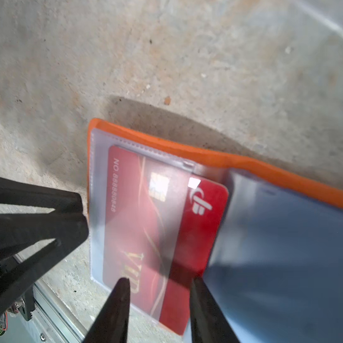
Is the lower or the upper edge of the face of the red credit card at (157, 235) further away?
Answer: The lower edge
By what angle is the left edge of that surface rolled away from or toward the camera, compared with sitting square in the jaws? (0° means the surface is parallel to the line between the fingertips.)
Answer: Away from the camera by 33 degrees
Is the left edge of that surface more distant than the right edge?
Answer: Yes
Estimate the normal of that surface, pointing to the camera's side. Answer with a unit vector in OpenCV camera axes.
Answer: (-0.48, 0.28, -0.83)
